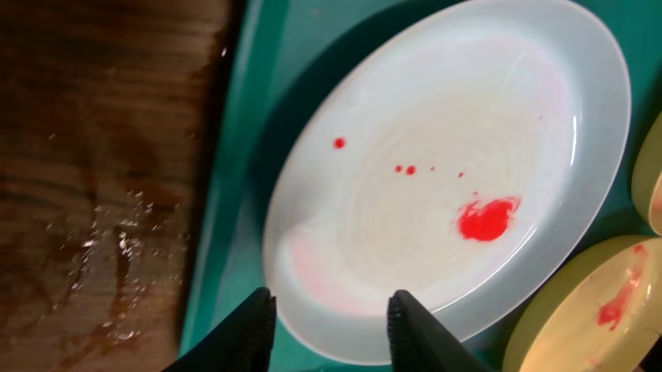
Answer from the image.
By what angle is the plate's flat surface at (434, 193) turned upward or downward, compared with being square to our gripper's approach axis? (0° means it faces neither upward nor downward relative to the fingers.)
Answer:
downward by 4 degrees
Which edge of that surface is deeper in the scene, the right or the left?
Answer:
the right edge
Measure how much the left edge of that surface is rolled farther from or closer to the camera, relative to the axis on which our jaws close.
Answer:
closer to the camera by 19 degrees
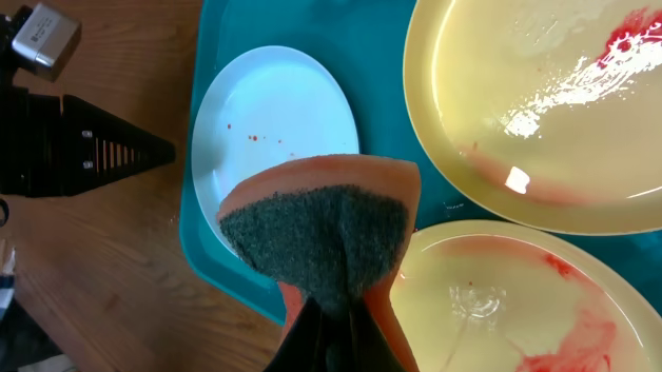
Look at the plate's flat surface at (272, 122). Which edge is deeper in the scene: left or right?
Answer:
the left edge
